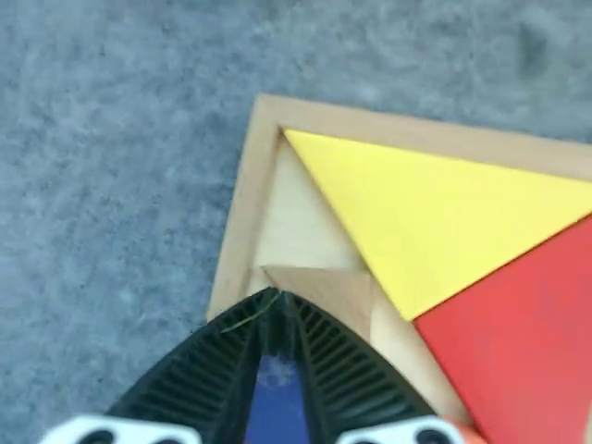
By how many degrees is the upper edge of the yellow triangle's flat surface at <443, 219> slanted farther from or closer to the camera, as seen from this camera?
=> 5 degrees farther from the camera.
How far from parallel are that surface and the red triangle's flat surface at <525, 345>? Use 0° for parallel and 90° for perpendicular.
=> 2 degrees.
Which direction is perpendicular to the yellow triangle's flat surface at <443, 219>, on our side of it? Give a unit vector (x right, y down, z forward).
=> [-0.21, -0.08, -0.97]
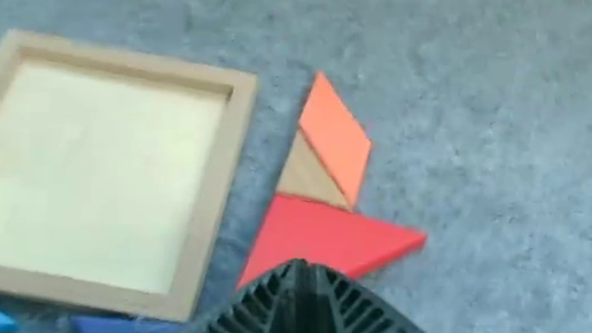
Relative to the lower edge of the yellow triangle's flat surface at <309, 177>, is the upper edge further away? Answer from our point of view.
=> Yes.
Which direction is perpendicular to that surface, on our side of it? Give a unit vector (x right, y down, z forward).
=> [0.03, -0.49, -0.87]
